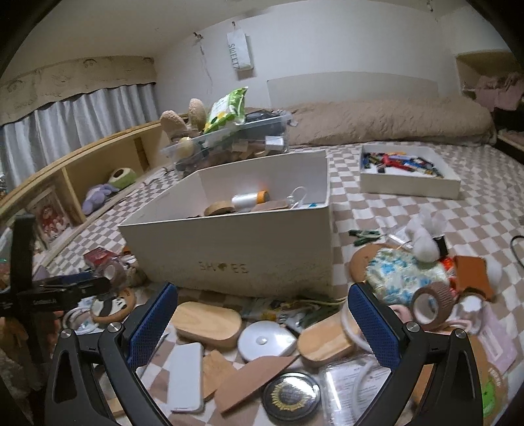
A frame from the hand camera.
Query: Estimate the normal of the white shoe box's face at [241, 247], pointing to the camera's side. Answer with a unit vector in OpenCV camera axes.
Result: (-0.28, 0.46, -0.84)
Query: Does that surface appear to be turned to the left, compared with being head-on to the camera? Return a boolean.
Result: true
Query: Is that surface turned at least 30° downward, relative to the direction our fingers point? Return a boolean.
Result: false
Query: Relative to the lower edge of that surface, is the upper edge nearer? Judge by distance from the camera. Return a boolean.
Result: true
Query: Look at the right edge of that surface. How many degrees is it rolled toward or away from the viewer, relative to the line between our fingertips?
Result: toward by 16°
